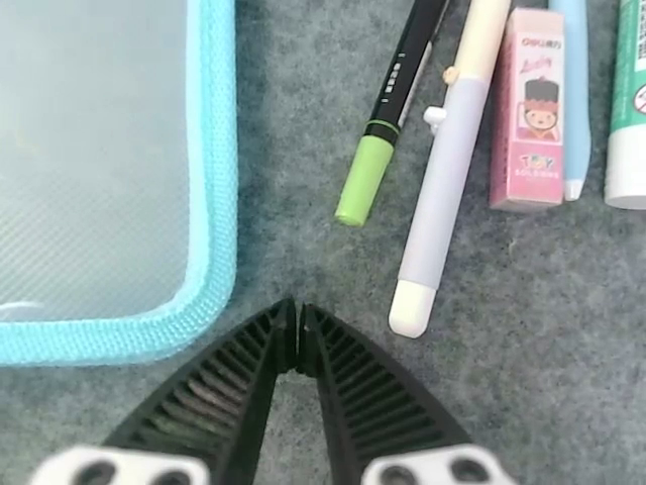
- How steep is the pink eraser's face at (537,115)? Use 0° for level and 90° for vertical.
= 5 deg
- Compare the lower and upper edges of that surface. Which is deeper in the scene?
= The upper edge
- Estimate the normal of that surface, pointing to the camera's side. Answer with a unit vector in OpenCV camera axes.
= (-0.03, -0.12, -0.99)
